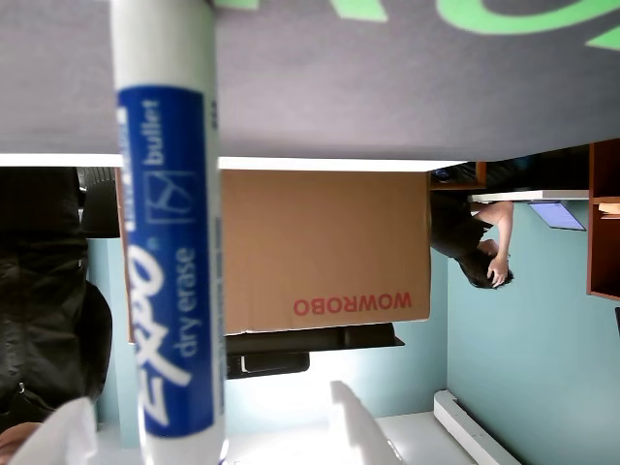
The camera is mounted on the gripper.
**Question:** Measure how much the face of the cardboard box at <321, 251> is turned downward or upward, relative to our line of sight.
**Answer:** 9 degrees down

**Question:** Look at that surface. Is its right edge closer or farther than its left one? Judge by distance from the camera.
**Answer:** Farther

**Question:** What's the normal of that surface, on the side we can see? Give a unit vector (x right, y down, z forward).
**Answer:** x=0.17, y=0.11, z=-0.98

